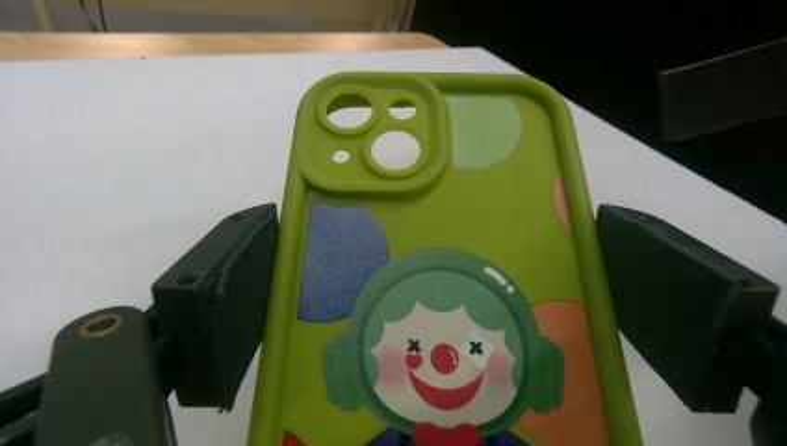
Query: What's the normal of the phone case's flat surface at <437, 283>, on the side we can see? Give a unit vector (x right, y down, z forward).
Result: (0.01, -0.42, -0.91)
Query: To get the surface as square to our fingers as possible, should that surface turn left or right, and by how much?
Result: 0 deg
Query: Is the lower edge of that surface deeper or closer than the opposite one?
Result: closer
